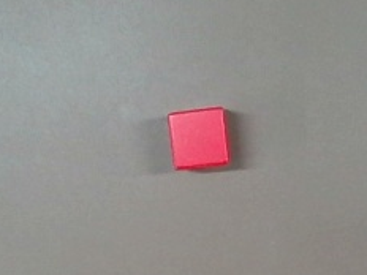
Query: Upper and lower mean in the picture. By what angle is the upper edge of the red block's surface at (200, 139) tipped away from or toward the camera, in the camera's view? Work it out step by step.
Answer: Normal (right, down, forward): x=-0.12, y=0.00, z=-0.99
Result: 0 degrees.
